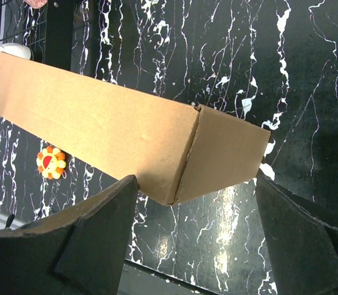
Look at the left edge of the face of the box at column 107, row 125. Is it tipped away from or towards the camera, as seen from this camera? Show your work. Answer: Normal (right, down, forward): (-0.54, -0.11, -0.83)
Result: away from the camera
